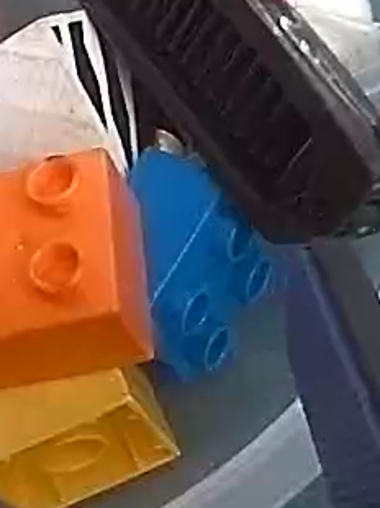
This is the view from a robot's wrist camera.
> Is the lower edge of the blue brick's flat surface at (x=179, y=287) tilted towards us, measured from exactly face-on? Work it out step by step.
Normal (right, down, forward): (0.63, 0.27, -0.73)
Result: no
